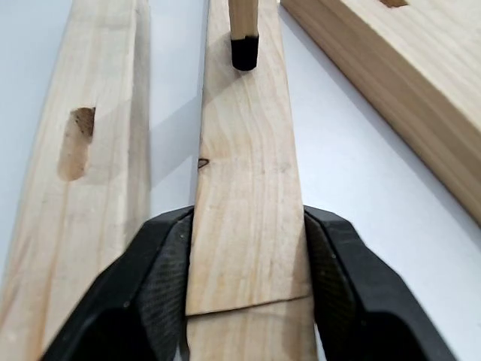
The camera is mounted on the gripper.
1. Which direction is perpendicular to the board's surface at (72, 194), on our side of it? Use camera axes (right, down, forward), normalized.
[0.00, -0.45, -0.89]
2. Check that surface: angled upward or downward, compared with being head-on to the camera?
up
